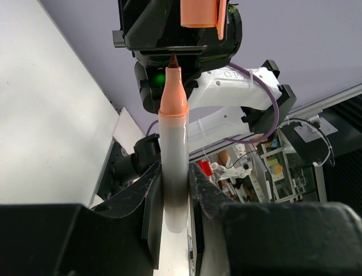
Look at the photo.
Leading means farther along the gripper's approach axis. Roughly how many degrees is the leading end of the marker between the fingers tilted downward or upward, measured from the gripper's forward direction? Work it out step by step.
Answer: Ends: upper (173, 53); lower (175, 232)
Axis, lower to upper (right, down, forward): (0.00, -0.93, -0.37)
Fingers: (0.01, -0.77, 0.64)
Result: 61° up
